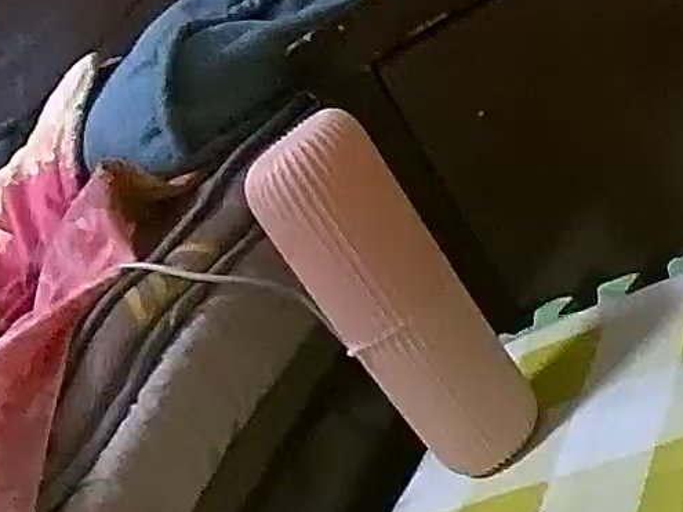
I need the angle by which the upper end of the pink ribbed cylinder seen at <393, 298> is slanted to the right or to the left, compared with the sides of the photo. 36° left
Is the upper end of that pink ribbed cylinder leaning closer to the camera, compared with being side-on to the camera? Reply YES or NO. YES
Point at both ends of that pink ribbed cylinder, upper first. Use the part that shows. <281, 137> and <513, 457>
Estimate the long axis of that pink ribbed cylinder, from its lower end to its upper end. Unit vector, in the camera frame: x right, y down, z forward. (-0.60, -0.76, -0.26)
